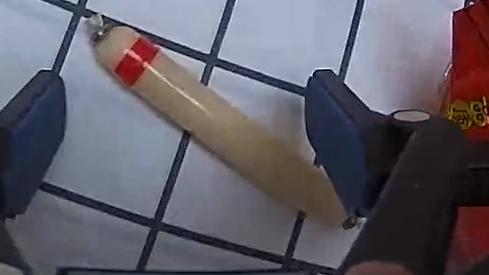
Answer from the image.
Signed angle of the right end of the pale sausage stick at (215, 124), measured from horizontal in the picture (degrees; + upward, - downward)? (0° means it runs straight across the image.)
-38
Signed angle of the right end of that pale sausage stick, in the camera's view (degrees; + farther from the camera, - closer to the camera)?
17
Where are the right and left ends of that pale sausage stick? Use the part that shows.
(347, 221) and (87, 21)
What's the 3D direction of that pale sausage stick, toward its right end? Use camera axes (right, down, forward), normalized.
x=0.75, y=0.58, z=0.32
